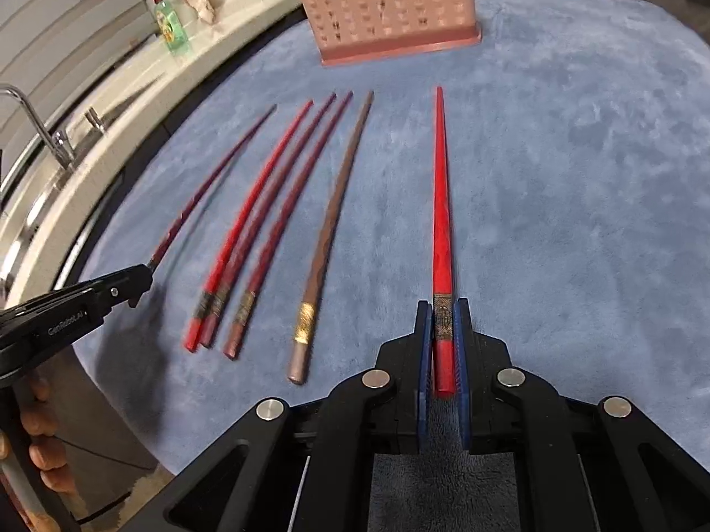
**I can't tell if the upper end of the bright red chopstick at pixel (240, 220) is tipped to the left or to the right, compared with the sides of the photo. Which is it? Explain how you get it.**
Ends: upper (311, 100); lower (188, 350)
Result: right

